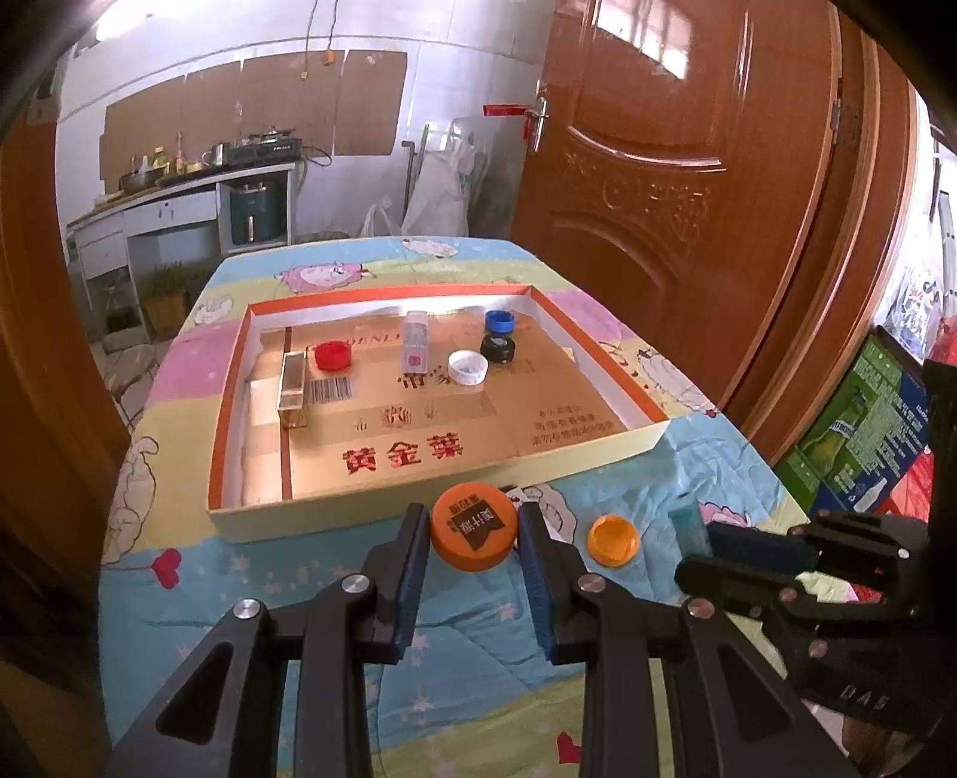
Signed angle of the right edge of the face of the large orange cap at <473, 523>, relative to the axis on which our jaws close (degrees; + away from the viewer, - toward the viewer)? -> 5
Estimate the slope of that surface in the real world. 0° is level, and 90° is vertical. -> 9°
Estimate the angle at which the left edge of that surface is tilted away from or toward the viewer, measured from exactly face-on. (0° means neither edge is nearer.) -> 6° toward
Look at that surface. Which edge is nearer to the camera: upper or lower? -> lower
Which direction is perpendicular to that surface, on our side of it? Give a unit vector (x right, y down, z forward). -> (0.11, -0.68, -0.73)
